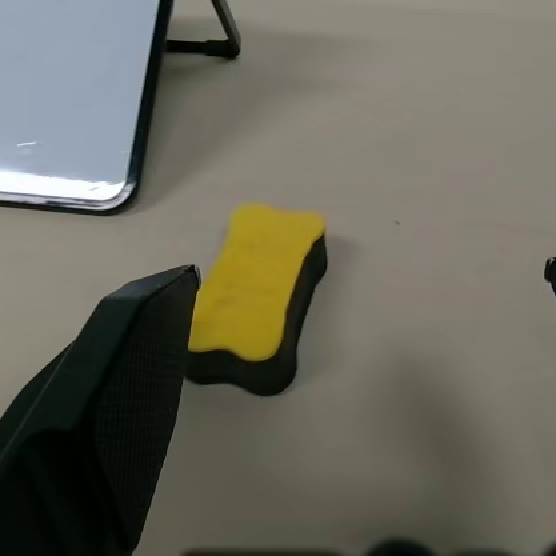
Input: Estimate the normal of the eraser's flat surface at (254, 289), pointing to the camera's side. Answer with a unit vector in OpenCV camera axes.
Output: (-0.03, -0.68, -0.73)
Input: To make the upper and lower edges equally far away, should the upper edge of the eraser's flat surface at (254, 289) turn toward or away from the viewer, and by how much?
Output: Turn it toward the viewer by 42 degrees
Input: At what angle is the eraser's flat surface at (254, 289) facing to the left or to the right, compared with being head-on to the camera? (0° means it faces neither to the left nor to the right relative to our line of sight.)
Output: Left by 5 degrees
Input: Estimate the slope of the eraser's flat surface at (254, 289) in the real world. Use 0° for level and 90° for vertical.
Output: 2 degrees
